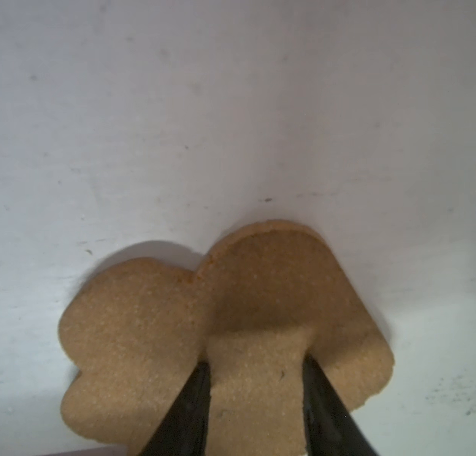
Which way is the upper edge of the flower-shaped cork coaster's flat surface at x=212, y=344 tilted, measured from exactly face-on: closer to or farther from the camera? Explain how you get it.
Normal (right, down, forward): x=0.00, y=0.44, z=-0.90
Result: closer
